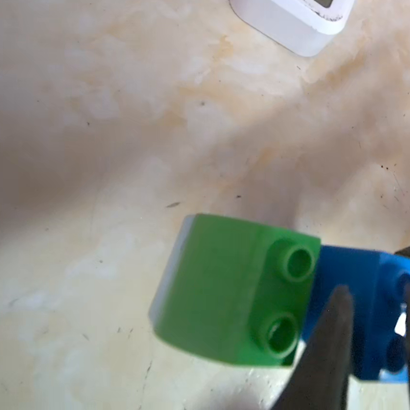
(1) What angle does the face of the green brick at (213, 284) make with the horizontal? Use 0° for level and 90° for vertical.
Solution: 55°
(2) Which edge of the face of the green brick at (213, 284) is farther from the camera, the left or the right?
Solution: The left edge
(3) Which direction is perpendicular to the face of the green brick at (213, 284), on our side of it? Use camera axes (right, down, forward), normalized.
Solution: [-0.71, -0.20, -0.68]
